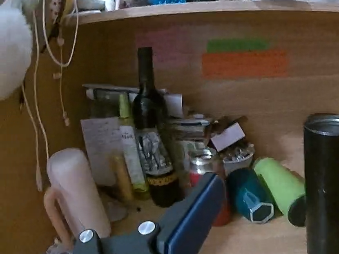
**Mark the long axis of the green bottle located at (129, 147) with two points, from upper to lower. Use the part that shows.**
(123, 93) and (142, 200)

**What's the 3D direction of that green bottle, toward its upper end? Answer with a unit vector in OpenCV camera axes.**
(-0.10, -0.96, -0.26)

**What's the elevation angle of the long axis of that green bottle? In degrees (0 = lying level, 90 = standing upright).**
87 deg

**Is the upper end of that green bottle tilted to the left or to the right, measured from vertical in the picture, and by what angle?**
left by 10 deg

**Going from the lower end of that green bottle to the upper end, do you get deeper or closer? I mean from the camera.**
closer

